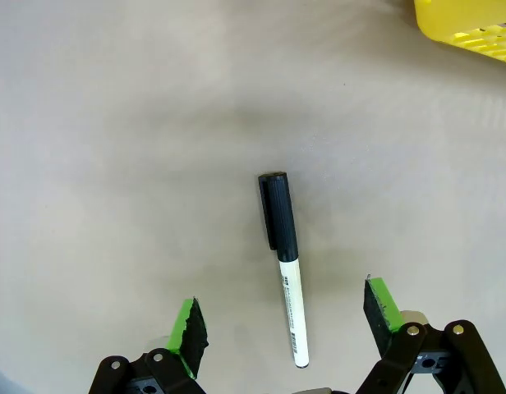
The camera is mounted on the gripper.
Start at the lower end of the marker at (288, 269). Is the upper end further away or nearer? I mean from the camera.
nearer
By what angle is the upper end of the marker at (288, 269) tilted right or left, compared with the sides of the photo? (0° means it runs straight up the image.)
10 deg left
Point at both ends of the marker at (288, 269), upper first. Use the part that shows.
(270, 173) and (305, 367)
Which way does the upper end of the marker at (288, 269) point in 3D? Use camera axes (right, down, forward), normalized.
(-0.20, -0.95, -0.24)
